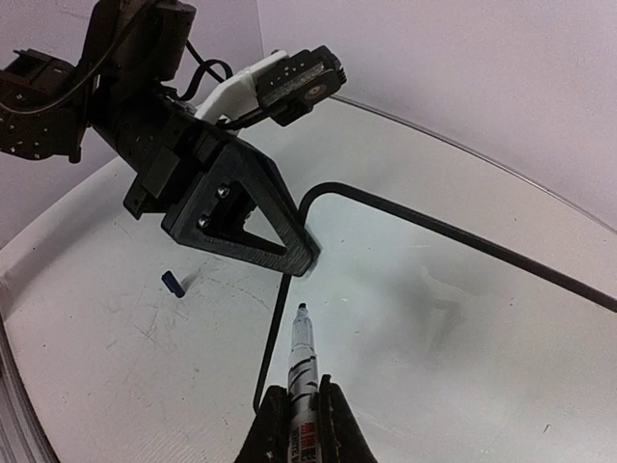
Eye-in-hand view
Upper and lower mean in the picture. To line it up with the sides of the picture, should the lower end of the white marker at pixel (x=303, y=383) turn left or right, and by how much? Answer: Turn it left by 1 degree
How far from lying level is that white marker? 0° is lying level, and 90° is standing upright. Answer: 30 degrees
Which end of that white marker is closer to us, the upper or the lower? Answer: The lower end
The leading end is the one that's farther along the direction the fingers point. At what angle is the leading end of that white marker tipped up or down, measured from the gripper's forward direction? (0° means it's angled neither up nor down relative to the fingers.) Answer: Down by 7 degrees
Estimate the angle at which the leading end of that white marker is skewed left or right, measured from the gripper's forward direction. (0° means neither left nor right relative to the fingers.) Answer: 0 degrees
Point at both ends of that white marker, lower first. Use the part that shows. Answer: (x=304, y=462) and (x=302, y=304)
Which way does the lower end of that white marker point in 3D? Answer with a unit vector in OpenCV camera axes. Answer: [0.02, 0.33, -0.94]
